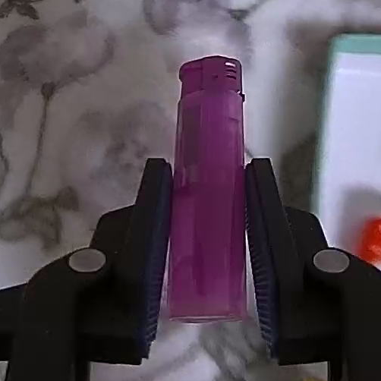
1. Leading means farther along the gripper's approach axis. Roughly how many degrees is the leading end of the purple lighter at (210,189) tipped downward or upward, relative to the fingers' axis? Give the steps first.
Ends: upper (214,56); lower (204,320)
Axis, lower to upper (right, down, forward): (0.05, -0.98, 0.21)
Fingers: (0.02, -0.53, 0.85)
Result: 46 degrees up.
